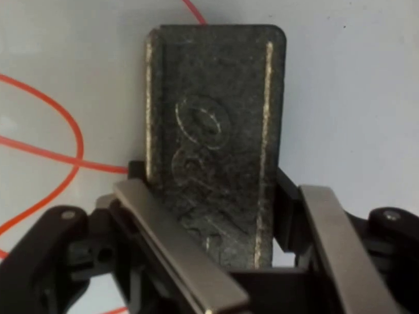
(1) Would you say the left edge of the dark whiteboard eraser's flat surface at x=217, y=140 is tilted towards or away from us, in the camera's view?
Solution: towards us
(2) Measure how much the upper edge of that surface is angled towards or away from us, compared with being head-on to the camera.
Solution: 7° towards us
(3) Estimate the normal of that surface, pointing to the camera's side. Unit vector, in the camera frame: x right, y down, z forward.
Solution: (0.20, 0.16, -0.97)
